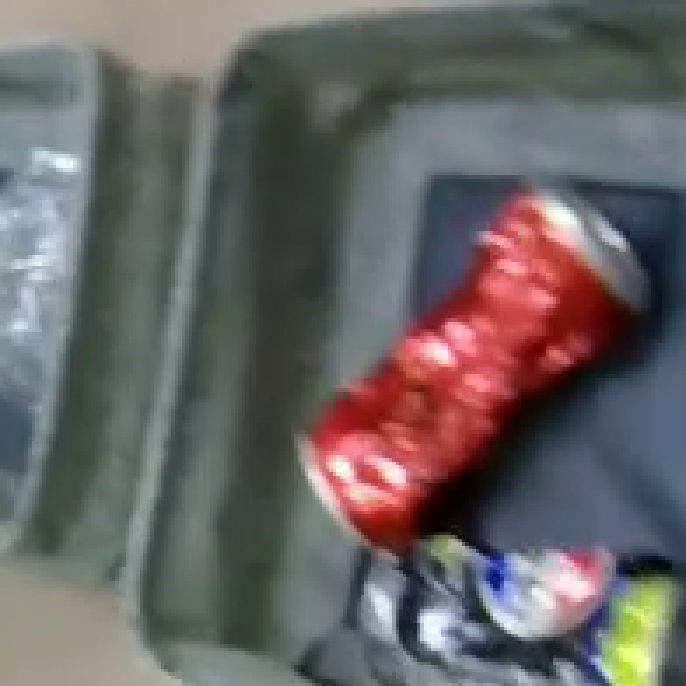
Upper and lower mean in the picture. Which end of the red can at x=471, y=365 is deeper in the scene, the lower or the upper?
lower
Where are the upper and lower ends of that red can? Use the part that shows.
x=606, y=218 and x=327, y=507
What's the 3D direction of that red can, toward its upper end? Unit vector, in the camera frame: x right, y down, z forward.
x=0.66, y=-0.67, z=-0.34
